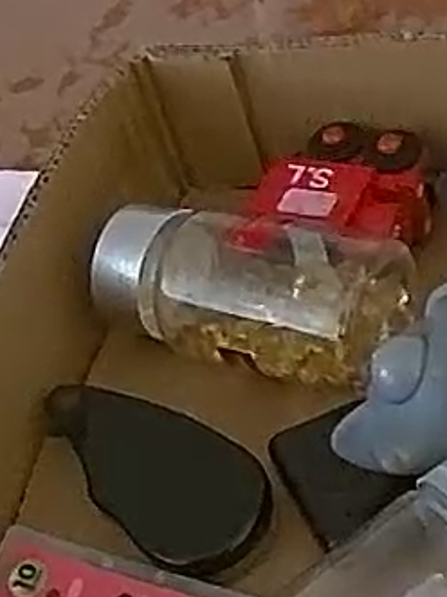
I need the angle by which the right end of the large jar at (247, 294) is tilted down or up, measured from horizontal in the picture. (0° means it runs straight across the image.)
Down by 16 deg.
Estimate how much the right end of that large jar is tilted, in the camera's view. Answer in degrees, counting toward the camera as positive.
23
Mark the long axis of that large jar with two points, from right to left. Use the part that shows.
(403, 340) and (93, 248)
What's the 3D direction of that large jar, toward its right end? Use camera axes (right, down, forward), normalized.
(0.88, 0.26, -0.40)
